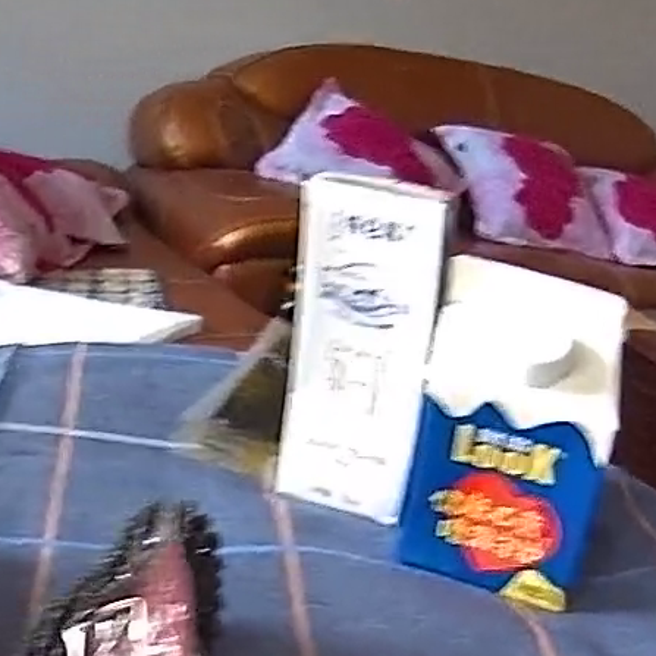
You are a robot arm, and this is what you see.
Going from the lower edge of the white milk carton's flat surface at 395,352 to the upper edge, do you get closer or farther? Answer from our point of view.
Closer
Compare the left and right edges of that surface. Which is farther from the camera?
Left
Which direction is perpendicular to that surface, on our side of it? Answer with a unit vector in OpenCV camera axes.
[-0.27, 0.22, -0.94]
